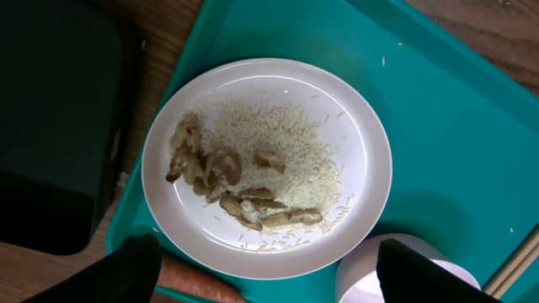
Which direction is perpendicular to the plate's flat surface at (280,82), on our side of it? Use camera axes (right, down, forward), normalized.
x=0.03, y=0.38, z=-0.92
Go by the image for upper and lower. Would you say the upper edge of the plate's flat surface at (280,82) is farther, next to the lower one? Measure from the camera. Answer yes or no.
no
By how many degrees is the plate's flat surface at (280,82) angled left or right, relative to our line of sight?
right by 4°
